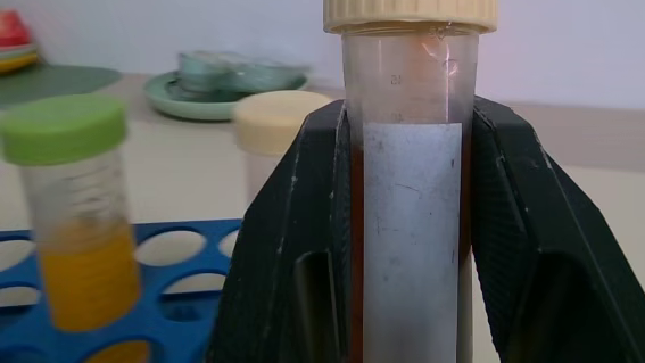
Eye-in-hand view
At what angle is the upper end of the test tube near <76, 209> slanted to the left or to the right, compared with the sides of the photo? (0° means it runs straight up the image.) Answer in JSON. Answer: {"direction": "left", "degrees": 8}
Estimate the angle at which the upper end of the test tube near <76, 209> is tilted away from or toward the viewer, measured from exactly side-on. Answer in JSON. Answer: {"direction": "toward", "degrees": 29}
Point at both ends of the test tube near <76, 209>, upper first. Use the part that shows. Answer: <61, 96> and <92, 330>
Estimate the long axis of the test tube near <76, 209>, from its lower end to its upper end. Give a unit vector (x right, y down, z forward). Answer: (0.03, -0.89, -0.46)
